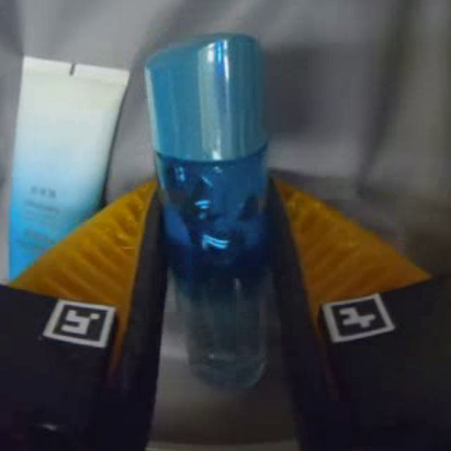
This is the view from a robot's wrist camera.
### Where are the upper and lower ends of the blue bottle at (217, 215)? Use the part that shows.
(210, 34) and (224, 388)

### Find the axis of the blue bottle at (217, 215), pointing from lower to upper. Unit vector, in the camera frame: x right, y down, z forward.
x=-0.03, y=-0.86, z=-0.51

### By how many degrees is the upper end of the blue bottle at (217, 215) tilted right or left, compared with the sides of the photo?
left by 2 deg

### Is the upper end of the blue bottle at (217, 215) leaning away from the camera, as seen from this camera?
nope

